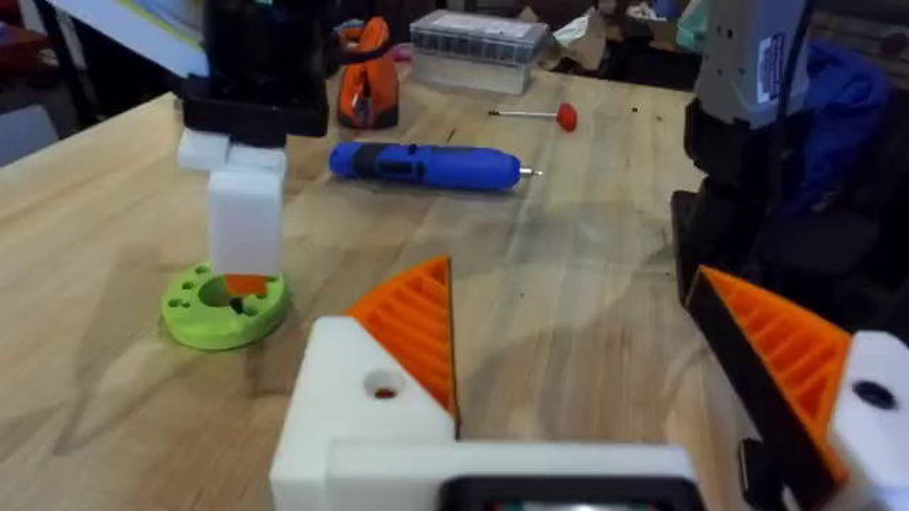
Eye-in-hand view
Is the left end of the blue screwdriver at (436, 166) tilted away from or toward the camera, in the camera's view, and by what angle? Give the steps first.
Ends: left (330, 158); right (540, 174)
Axis, right to left (right, down, forward): (-0.99, -0.09, 0.07)
Result: 7 degrees away
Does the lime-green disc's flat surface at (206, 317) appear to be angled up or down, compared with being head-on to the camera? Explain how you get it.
Normal (right, down, forward): (0.05, -0.79, -0.61)
Result: up
